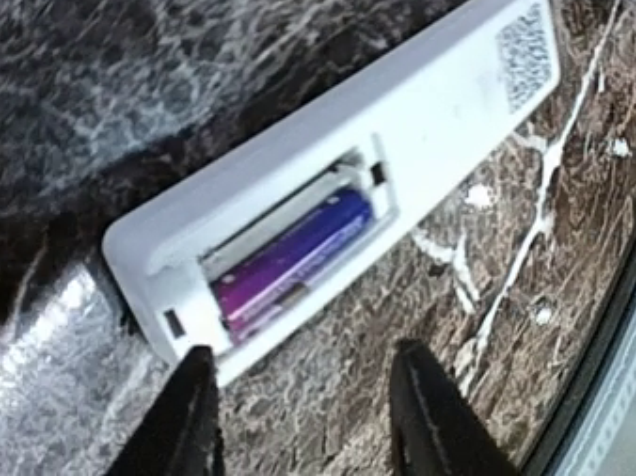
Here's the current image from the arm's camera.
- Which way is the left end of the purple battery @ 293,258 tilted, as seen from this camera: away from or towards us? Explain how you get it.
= Ends: left 217,314; right 366,200
Axis, right to left (right, down, forward): x=-0.70, y=0.55, z=-0.45
Result: towards
